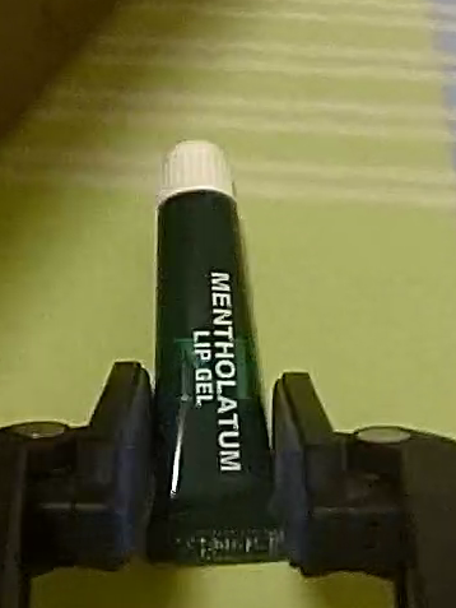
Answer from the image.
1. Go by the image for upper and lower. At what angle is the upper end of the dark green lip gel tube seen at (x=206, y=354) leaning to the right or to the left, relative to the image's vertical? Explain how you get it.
Ends: upper (x=195, y=141); lower (x=219, y=565)
Result: 3 degrees left
